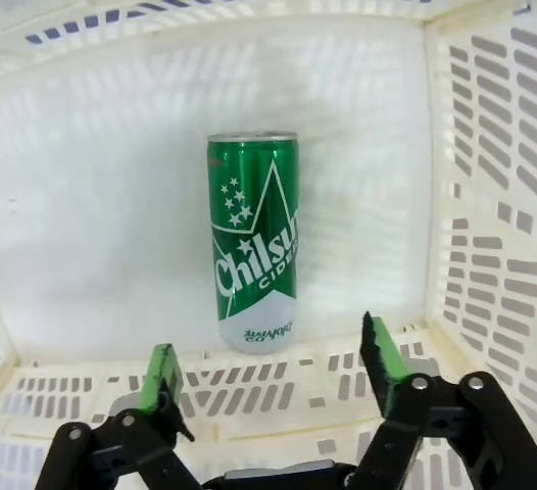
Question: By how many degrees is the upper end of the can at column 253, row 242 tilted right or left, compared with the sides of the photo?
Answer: 2 degrees left

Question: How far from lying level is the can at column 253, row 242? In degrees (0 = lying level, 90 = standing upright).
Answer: 4 degrees

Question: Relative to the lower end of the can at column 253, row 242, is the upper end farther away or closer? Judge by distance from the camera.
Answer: closer

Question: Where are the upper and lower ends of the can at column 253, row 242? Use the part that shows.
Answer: column 250, row 132 and column 256, row 353

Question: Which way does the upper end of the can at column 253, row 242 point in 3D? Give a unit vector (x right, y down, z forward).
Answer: (-0.01, -0.92, -0.40)

